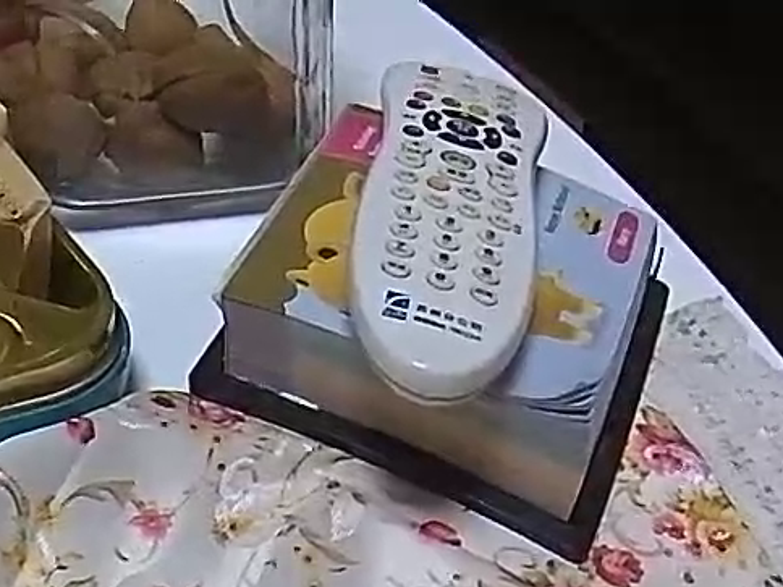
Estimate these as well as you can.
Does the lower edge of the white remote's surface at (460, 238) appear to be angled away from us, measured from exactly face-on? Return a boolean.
false
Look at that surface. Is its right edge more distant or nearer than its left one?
more distant
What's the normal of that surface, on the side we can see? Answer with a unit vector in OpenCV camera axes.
[0.16, -0.78, -0.61]
